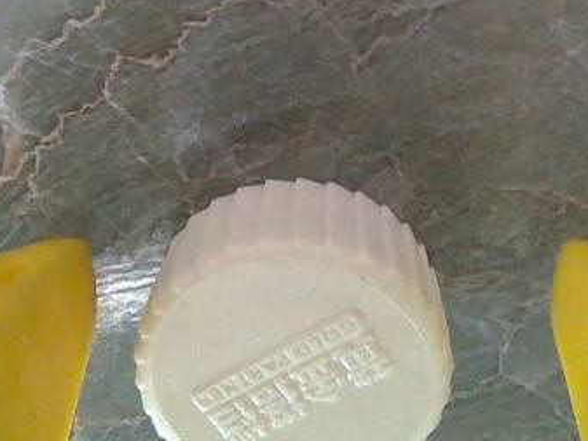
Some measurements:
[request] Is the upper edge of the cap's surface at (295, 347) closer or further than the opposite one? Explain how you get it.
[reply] Normal (right, down, forward): [-0.05, 0.53, -0.85]
Result: Closer
